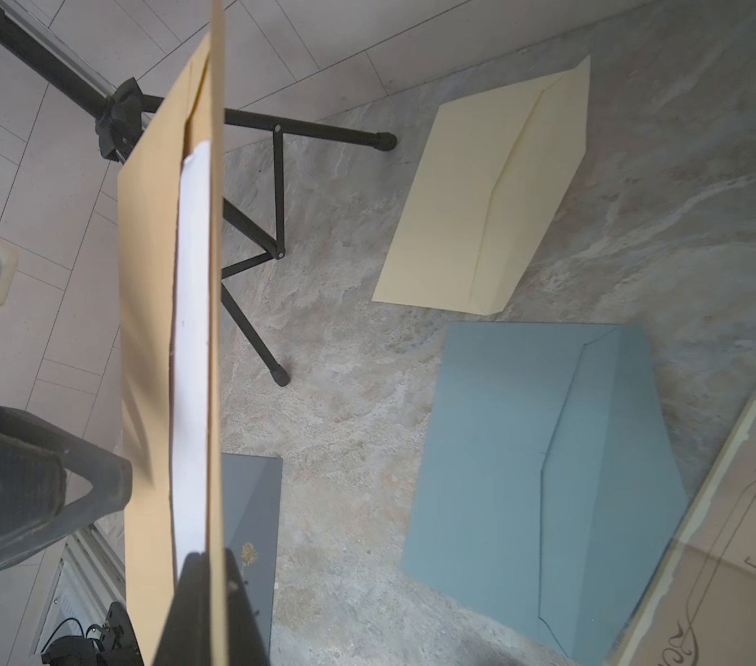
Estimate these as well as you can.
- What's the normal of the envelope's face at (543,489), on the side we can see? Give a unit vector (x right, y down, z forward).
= [-0.40, -0.31, -0.86]
